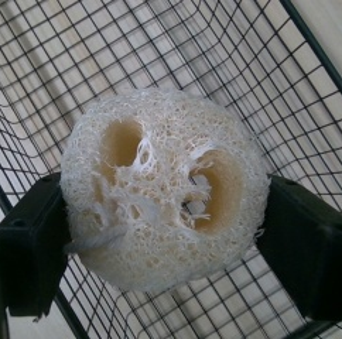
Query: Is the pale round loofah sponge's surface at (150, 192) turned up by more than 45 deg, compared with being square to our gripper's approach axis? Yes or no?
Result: No
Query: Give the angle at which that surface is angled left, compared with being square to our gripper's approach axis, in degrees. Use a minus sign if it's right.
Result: 0
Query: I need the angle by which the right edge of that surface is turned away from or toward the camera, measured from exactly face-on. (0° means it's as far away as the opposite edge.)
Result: Away from the camera by 4 deg
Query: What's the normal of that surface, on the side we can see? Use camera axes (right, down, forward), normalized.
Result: x=0.13, y=-0.13, z=-0.98
